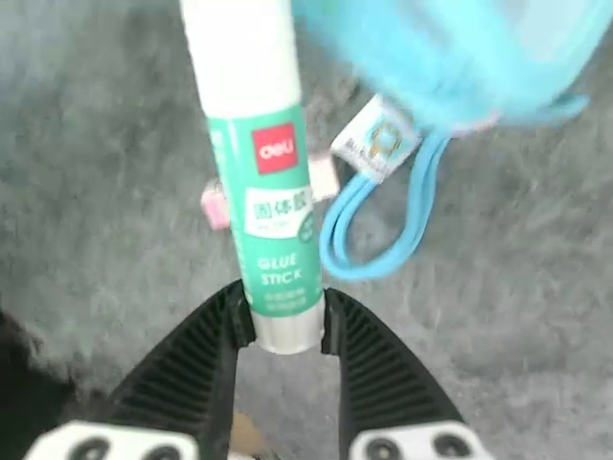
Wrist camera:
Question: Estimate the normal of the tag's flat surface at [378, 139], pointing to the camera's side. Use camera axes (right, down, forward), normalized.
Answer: [0.04, 0.45, -0.89]

